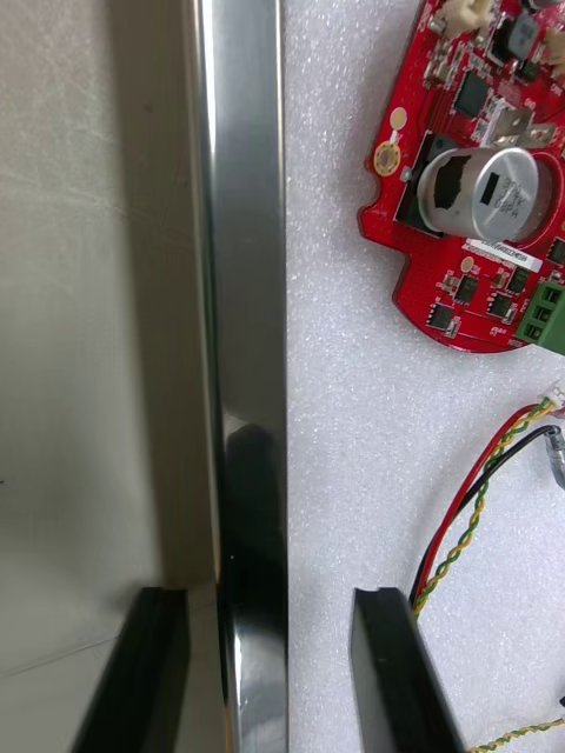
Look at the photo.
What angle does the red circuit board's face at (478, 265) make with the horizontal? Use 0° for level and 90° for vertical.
3 degrees
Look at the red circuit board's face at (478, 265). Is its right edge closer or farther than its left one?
farther
